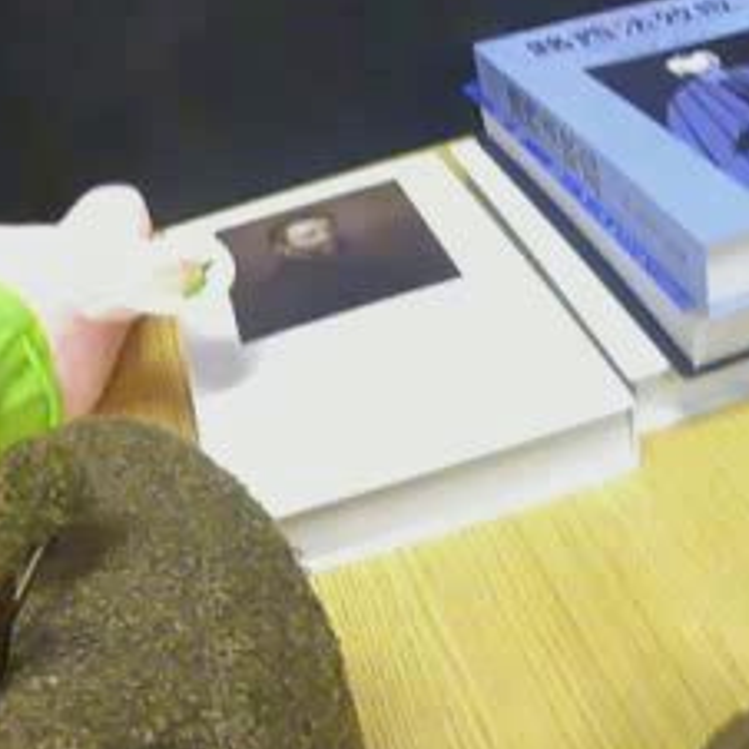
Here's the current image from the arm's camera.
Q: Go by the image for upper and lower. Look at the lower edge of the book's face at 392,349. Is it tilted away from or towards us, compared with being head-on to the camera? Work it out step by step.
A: Normal (right, down, forward): x=-0.21, y=-0.77, z=-0.60
Result: Towards us.
